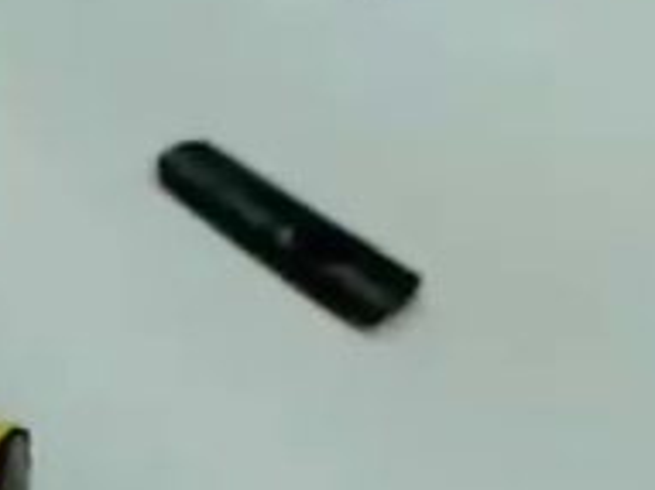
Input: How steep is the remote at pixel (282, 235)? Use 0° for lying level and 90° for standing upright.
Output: 0 deg.
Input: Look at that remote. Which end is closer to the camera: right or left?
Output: Right.
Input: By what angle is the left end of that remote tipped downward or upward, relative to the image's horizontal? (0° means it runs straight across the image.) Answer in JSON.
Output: {"direction": "up", "degrees": 33}
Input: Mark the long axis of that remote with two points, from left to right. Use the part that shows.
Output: (161, 152) and (405, 313)
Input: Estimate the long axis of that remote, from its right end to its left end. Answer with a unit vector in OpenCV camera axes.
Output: x=-0.75, y=-0.48, z=0.46
